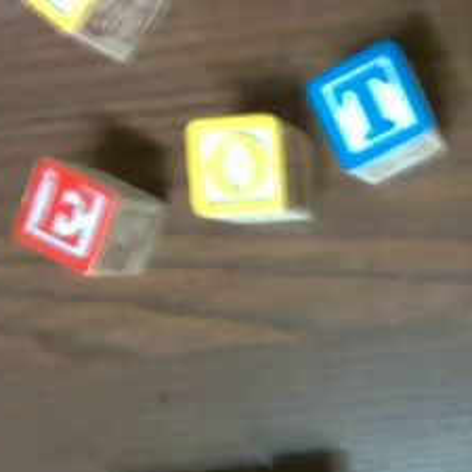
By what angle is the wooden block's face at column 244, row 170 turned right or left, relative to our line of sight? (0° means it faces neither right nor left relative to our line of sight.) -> 24 degrees left
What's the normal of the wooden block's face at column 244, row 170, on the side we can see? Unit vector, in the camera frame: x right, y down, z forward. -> [-0.42, -0.04, -0.91]
